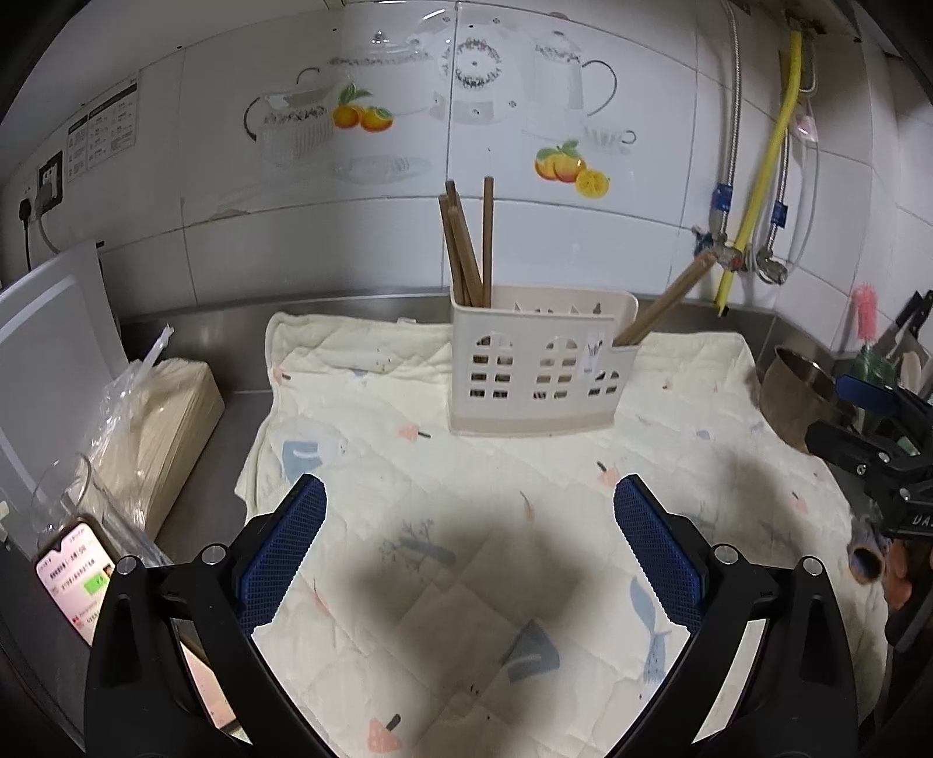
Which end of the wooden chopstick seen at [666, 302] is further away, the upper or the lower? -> Lower.
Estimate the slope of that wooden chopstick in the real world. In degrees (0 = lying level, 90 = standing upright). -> 61 degrees.
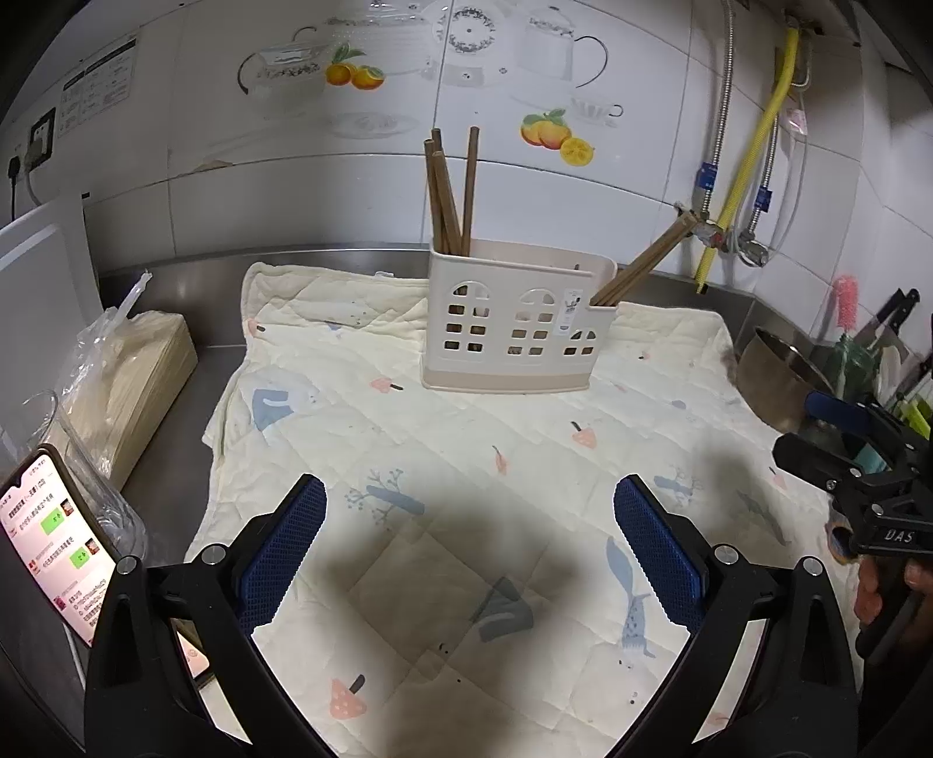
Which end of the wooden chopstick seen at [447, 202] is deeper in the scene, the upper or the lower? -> Lower.
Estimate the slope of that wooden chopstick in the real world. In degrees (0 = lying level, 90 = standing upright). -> 61 degrees.
